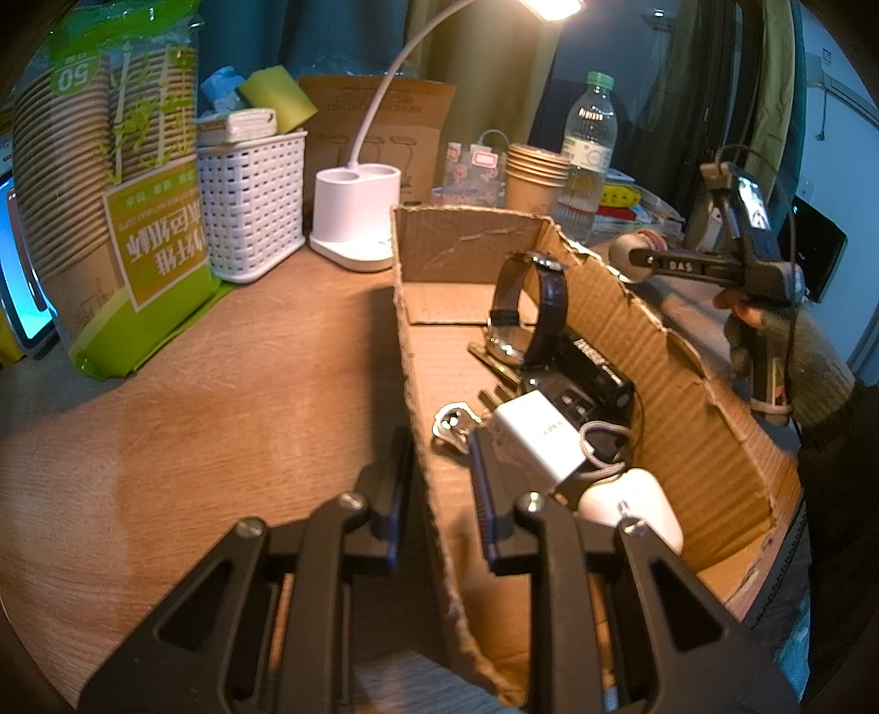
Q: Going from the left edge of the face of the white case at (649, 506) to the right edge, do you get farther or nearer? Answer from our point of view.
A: Farther
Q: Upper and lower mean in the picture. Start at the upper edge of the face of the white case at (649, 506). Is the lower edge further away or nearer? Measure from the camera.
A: Nearer
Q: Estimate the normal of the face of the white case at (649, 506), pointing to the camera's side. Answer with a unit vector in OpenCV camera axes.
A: (0.18, -0.78, -0.60)
